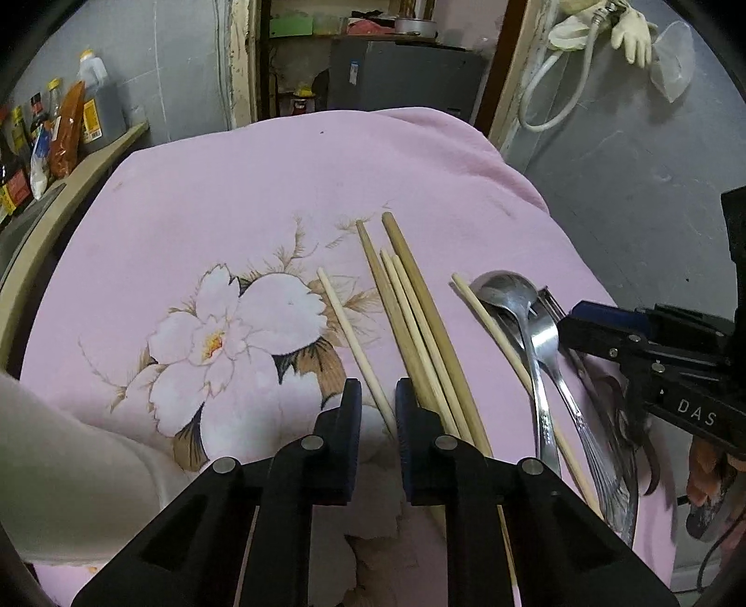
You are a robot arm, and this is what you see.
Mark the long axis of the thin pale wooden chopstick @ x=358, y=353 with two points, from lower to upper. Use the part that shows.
x=399, y=437 and x=319, y=267
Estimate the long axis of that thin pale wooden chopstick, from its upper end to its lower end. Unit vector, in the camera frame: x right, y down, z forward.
[0.41, 0.77, -0.48]
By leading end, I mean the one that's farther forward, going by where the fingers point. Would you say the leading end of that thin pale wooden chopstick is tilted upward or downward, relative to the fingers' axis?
Up.
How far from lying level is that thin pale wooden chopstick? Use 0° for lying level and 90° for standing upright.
0 degrees.
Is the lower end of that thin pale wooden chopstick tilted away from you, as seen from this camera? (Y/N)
N
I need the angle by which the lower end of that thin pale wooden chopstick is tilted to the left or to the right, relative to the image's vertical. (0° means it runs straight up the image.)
Right by 25 degrees.
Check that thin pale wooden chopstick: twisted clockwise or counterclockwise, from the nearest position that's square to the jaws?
CCW.
